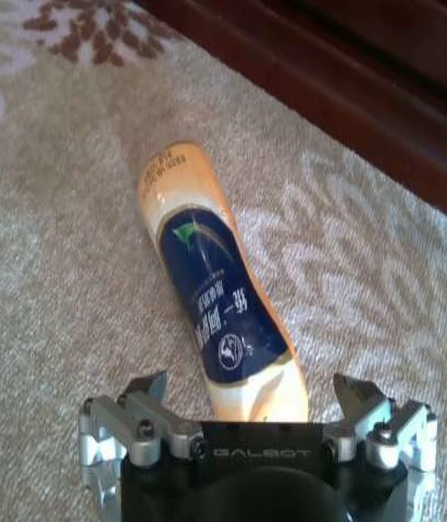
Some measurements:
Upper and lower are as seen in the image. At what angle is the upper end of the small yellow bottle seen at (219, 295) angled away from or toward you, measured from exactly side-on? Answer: 26° away from me
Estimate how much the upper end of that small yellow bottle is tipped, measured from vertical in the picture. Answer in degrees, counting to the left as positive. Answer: 23
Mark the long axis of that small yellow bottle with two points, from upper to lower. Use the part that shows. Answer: (159, 152) and (281, 441)
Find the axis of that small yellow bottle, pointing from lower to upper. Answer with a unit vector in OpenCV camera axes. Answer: x=-0.46, y=-0.77, z=0.44
